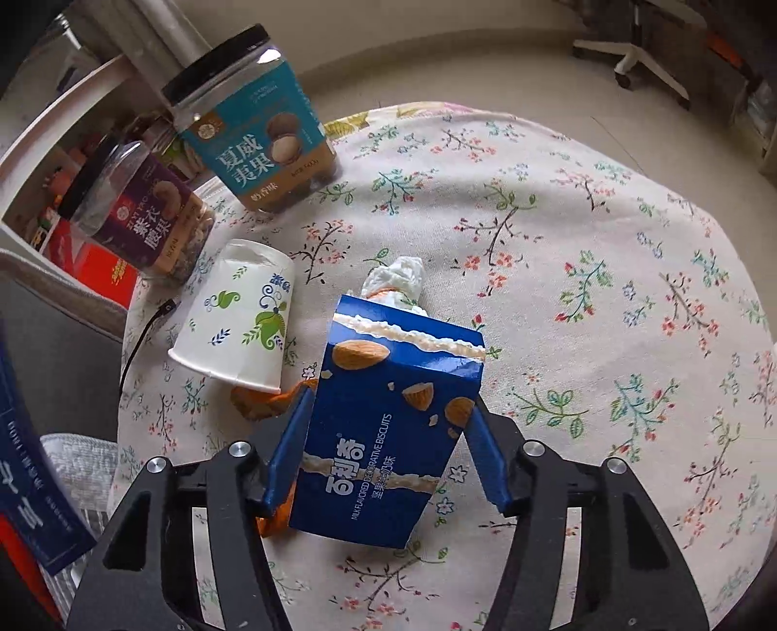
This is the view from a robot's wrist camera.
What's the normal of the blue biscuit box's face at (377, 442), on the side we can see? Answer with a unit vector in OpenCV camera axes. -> [0.03, 0.12, -0.99]
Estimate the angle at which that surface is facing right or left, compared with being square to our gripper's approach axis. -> 2 degrees right
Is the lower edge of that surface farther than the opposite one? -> yes
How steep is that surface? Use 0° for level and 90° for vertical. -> 35 degrees
